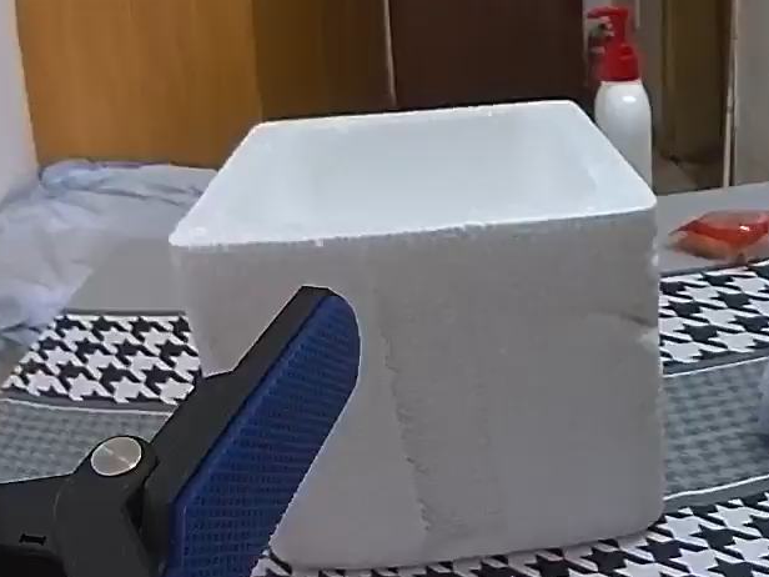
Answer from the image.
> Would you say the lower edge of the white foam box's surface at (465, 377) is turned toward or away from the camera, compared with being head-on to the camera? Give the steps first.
Normal (right, down, forward): x=0.04, y=0.43, z=-0.90
Result: Away.
